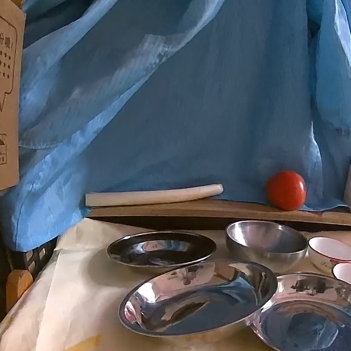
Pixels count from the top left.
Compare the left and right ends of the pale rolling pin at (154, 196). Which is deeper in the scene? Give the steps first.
Ends: left (85, 203); right (223, 192)
Axis, right to left (right, down, forward): (-0.95, 0.04, -0.31)
Result: right

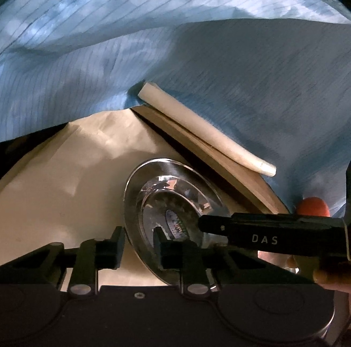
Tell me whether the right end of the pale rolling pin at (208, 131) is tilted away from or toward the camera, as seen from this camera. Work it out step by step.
Ends: right (271, 180); left (140, 90)
Axis, left to right (right, down, forward): (0.81, 0.42, 0.41)
Result: away

